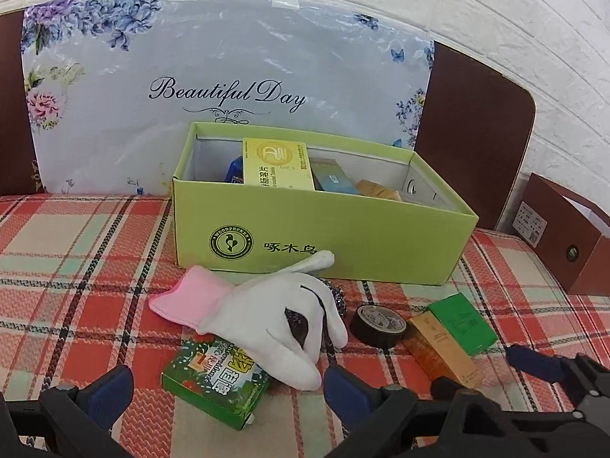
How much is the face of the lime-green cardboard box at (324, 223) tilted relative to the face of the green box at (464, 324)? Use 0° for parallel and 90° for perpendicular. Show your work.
Normal (right, down, forward): x=0.15, y=0.58, z=-0.80
Other normal: x=0.24, y=-0.81, z=-0.54
Result: 90°
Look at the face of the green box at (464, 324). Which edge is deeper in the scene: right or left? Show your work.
Normal (right, down, forward): x=0.24, y=-0.81, z=-0.54
Result: right
